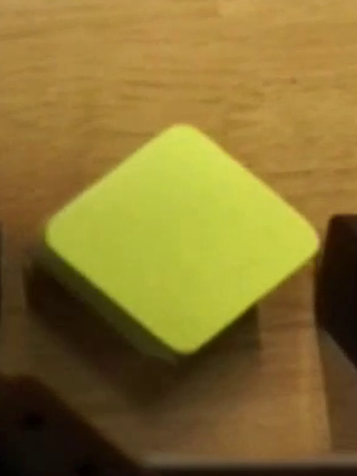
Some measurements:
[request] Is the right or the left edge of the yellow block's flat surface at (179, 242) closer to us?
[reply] the left edge
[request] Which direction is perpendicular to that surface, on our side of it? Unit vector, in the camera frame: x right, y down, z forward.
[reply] x=0.20, y=-0.13, z=-0.97
